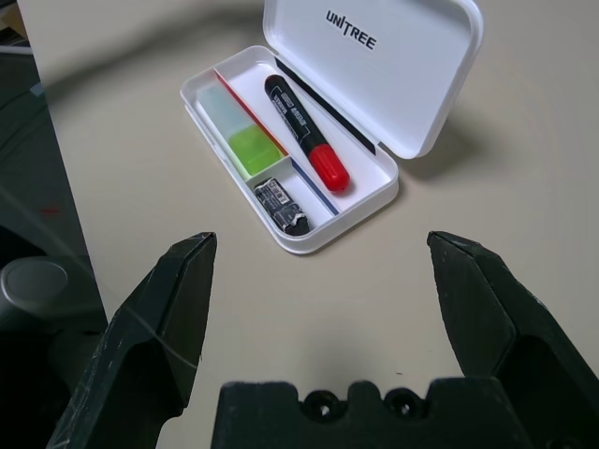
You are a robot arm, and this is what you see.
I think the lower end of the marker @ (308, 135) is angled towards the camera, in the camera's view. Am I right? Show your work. Ends: lower (344, 190); upper (269, 76)
Axis, upper to lower (right, down, forward): x=0.40, y=0.76, z=-0.51
Result: Yes.
